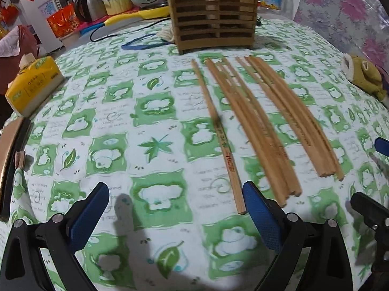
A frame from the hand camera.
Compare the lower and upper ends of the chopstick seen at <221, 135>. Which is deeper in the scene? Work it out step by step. Ends: upper <192, 59>; lower <243, 214>
Axis, lower to upper (right, down, forward): x=-0.17, y=-0.83, z=0.53
Result: Upper
